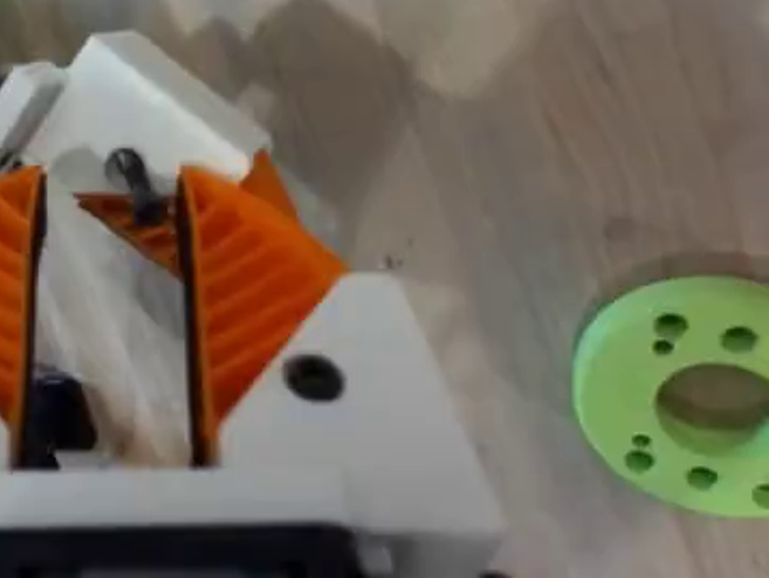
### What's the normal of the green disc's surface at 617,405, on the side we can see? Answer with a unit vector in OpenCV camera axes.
x=-0.21, y=0.41, z=-0.89

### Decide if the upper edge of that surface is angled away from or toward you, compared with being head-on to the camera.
Toward me.

